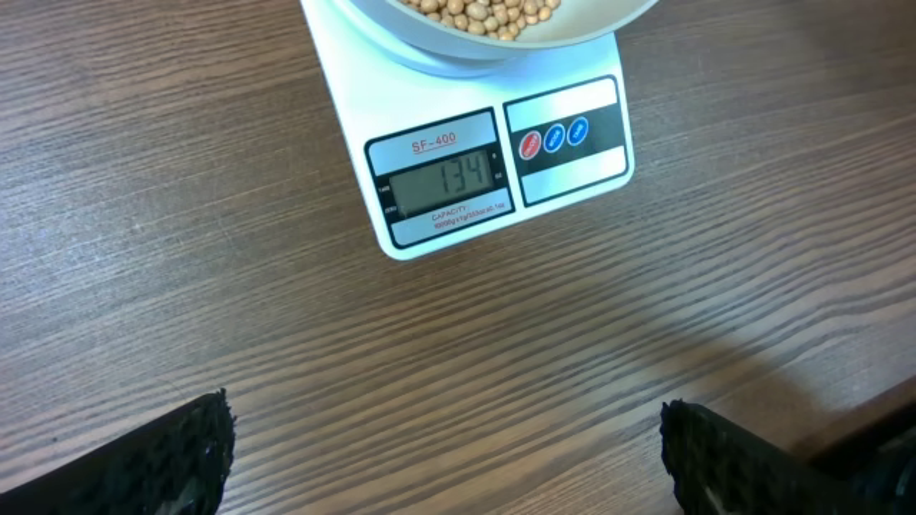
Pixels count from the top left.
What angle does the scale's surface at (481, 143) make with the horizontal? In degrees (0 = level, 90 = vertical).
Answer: 6°
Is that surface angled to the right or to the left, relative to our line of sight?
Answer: right
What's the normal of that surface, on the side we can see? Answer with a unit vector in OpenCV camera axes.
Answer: [0.29, 0.21, -0.93]
